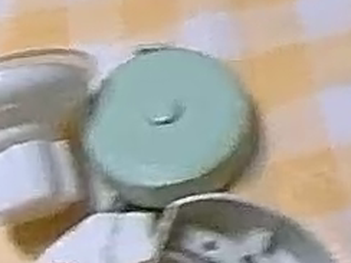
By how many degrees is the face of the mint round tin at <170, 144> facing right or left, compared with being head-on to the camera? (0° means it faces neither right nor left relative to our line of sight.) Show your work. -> Normal (right, down, forward): (-0.15, -0.56, -0.82)
Result: Left by 10°
